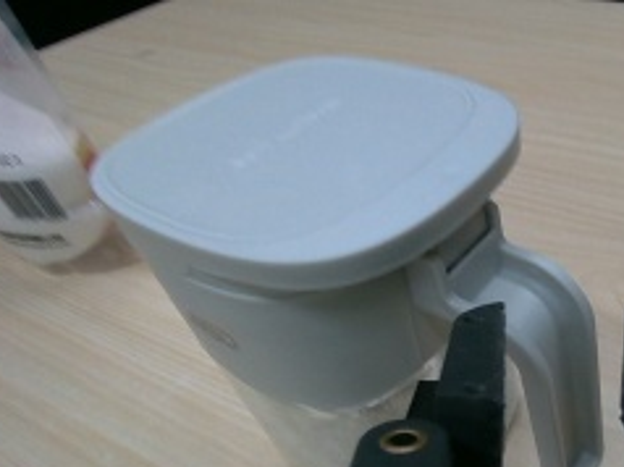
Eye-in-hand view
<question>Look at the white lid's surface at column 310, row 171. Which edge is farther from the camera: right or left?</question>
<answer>left</answer>
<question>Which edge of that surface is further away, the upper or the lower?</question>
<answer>upper</answer>
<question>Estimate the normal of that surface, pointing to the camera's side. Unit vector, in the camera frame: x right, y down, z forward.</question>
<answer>[-0.27, -0.77, -0.58]</answer>
